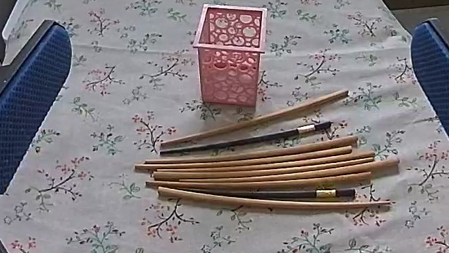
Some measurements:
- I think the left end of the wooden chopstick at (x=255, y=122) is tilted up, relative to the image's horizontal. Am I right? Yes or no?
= no
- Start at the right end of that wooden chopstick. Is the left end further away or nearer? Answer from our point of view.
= nearer
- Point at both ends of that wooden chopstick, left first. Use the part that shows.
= (x=160, y=145) and (x=348, y=91)
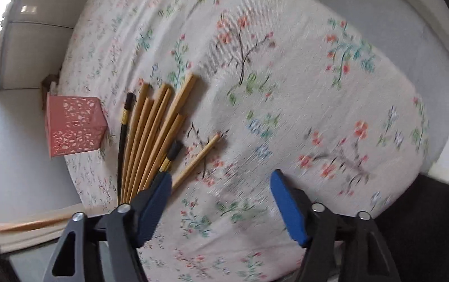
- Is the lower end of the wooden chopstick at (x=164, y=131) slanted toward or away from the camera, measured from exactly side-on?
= away
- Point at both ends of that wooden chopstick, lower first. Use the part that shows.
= (x=139, y=191) and (x=193, y=74)
